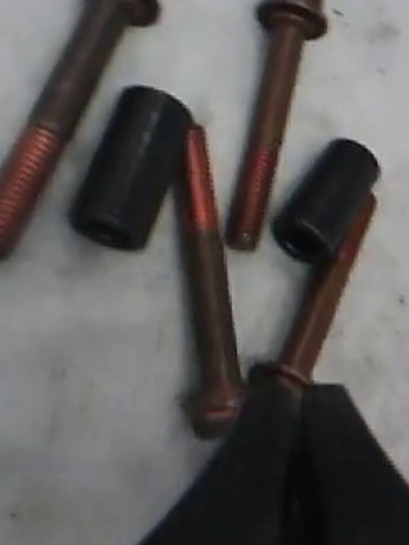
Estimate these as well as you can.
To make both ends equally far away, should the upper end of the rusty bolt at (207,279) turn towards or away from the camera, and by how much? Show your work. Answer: Ends: upper (188,126); lower (226,437)
Axis, lower to upper (right, down, forward): x=-0.12, y=-0.99, z=0.04
Result: turn it towards the camera by 2 degrees
